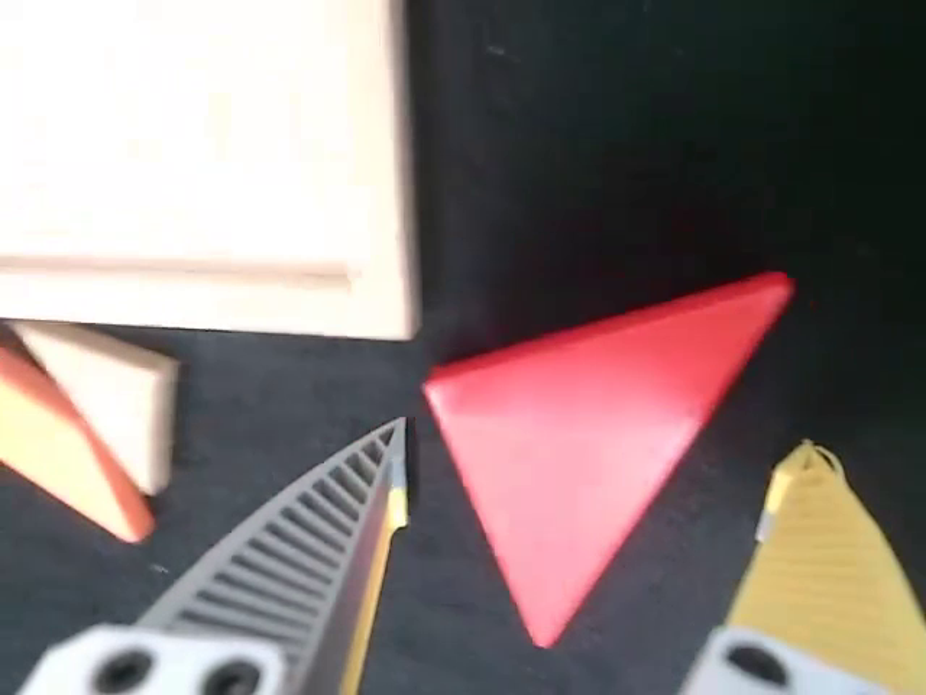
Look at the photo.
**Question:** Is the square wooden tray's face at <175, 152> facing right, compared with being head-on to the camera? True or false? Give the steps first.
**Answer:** Normal (right, down, forward): (-0.21, 0.40, -0.89)
Result: False.

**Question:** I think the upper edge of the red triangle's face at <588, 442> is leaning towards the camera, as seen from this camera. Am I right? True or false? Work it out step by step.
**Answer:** Normal (right, down, forward): (-0.20, 0.39, -0.90)
Result: True.

